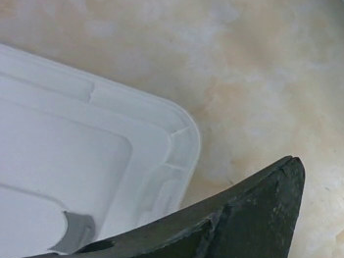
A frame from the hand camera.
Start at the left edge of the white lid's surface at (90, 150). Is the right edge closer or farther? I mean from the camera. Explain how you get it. Normal (right, down, forward): x=-0.30, y=0.07, z=-0.95
Result: closer
